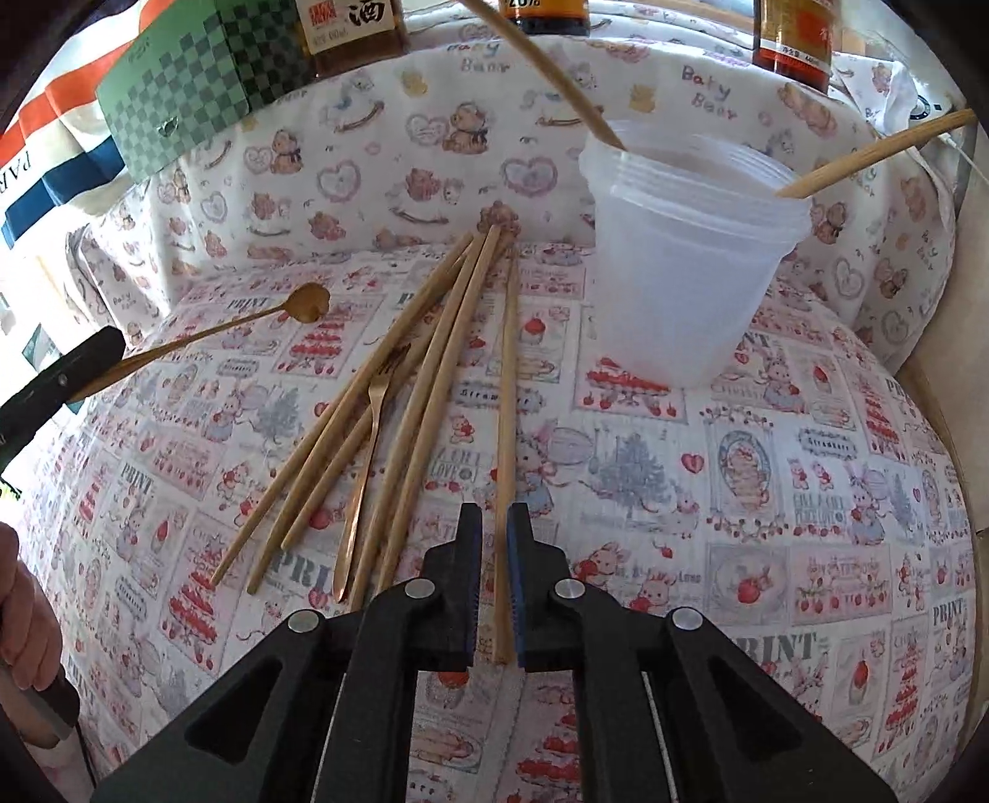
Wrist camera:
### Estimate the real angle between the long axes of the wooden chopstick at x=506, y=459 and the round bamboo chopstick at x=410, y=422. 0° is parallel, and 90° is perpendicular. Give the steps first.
Ends: lower x=497, y=663; upper x=512, y=253
Axis, upper to lower (right, down, forward): [-0.05, 0.81, -0.59]
Other ends: upper x=481, y=237; lower x=353, y=610
Other axis, lower to upper: [0.19, -0.82, 0.54]
Result: 9 degrees

